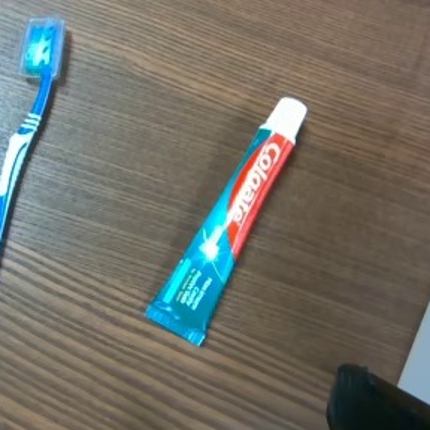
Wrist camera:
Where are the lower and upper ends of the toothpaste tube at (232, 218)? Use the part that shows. (173, 332) and (293, 98)
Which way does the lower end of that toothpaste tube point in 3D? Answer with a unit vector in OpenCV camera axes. x=-0.45, y=0.89, z=-0.09
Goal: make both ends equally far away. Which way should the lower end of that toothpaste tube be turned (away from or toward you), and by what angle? Turn it away from me by 6 degrees.
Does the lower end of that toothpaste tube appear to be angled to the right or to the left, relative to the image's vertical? To the left.
